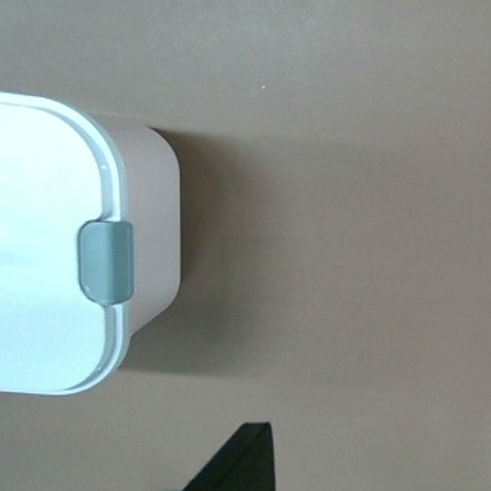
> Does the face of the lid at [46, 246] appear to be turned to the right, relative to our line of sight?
no
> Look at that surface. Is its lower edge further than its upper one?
yes
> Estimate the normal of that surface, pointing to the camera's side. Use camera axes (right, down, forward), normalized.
(-0.39, 0.22, -0.89)
